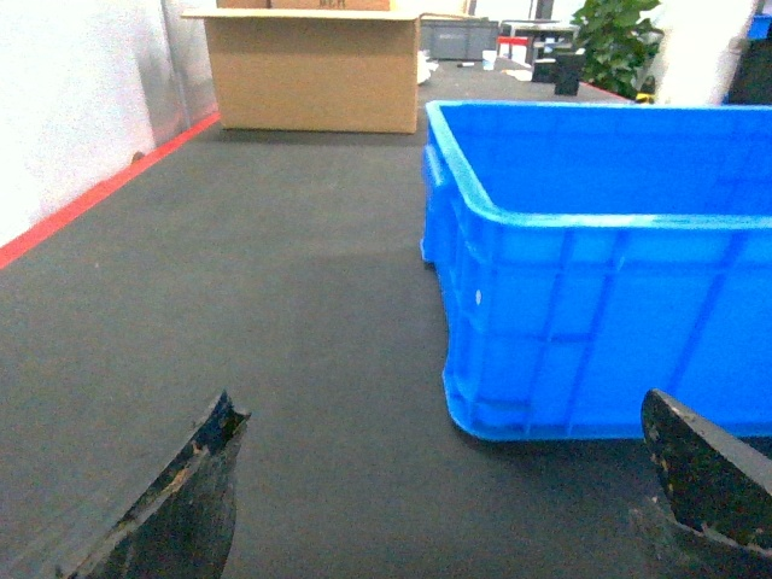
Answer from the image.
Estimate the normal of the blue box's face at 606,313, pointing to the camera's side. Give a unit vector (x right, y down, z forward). x=-0.02, y=0.56, z=-0.83
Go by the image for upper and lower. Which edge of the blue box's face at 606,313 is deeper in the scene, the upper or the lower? lower
